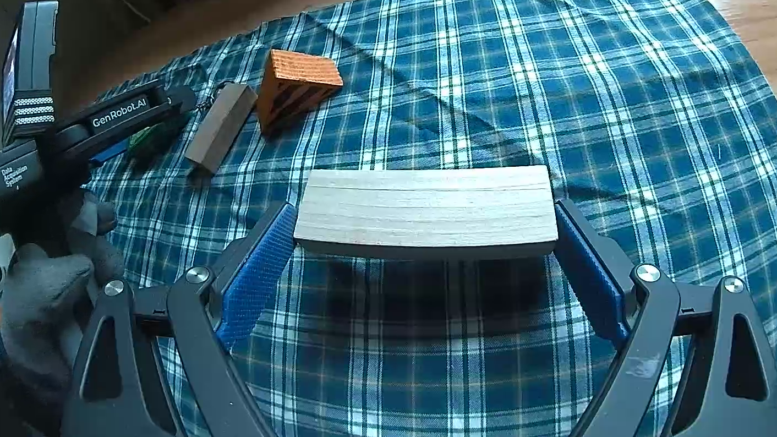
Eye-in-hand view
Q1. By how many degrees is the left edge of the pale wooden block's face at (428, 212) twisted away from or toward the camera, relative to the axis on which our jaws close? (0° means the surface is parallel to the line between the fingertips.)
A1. 7° away

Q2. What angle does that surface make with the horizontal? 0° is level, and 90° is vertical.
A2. 9°

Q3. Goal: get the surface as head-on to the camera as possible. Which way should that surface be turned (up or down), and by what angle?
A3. turn it 26° down

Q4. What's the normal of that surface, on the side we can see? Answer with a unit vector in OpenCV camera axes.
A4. (-0.20, -0.42, -0.89)

